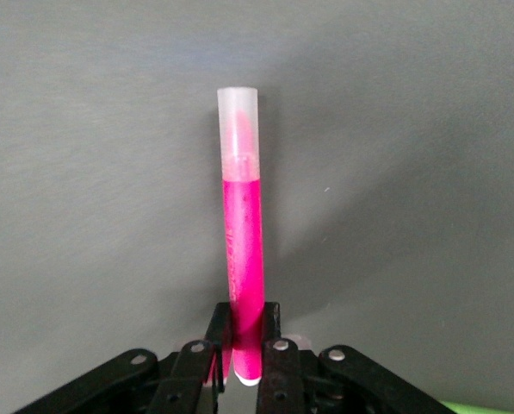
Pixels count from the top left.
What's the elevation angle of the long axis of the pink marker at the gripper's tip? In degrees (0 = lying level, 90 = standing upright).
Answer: 3°.
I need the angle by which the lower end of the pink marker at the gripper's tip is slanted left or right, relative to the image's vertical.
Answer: Right by 2°.
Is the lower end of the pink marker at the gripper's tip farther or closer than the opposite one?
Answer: Farther.
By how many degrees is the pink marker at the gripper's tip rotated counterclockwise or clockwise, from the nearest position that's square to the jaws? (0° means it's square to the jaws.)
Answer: 0°.
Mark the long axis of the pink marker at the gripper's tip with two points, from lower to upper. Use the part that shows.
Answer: (249, 385) and (240, 88)
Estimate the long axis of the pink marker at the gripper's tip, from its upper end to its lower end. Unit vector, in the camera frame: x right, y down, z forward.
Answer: (0.02, 0.98, 0.21)
